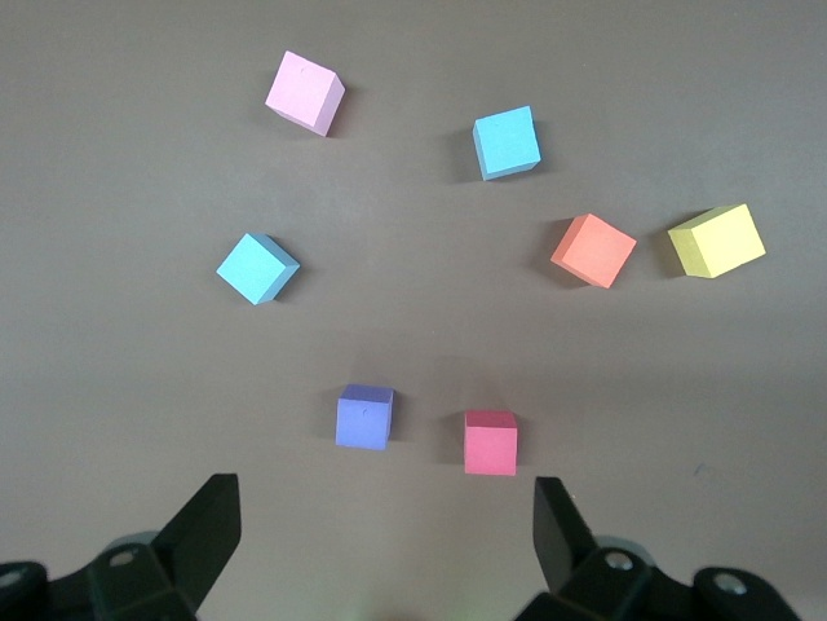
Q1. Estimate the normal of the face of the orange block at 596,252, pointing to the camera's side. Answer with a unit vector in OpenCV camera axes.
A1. x=-0.08, y=0.11, z=-0.99

